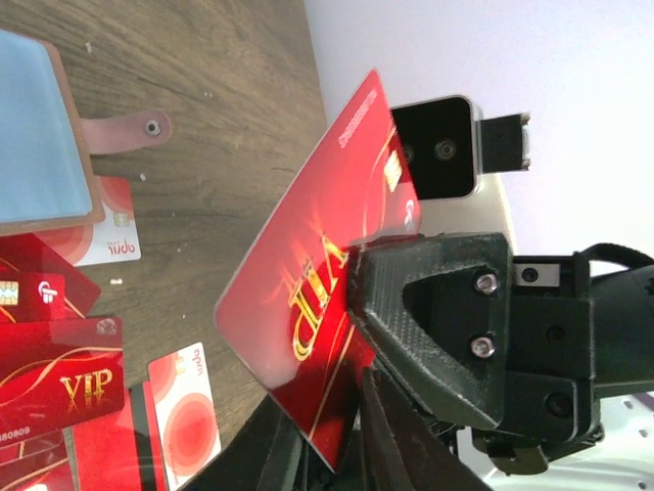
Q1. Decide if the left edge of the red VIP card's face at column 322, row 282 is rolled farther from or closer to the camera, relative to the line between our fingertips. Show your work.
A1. Normal (right, down, forward): [0.85, -0.05, -0.53]
Line between the fingertips: [1.00, -0.01, -0.02]
Result: Closer

